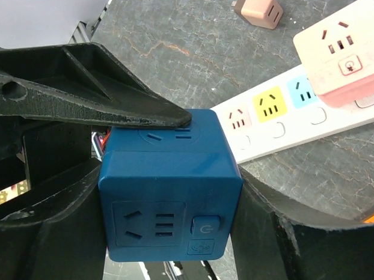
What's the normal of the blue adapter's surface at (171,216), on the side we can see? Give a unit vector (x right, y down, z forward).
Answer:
[0.09, 0.48, -0.87]
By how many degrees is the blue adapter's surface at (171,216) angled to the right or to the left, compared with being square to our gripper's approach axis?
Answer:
Right by 3°.
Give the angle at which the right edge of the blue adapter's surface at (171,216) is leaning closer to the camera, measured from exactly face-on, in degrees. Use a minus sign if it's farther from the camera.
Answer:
-3
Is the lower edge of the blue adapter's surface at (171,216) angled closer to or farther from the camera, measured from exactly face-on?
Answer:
Farther.
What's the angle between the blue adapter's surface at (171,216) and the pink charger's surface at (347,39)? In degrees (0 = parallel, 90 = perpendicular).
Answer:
55°.
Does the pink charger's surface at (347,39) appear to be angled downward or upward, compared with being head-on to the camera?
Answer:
Up.
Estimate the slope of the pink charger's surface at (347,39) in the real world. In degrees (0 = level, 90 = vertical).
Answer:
1°.
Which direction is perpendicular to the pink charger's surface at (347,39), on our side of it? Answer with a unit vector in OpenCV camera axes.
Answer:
[-0.62, -0.09, -0.78]
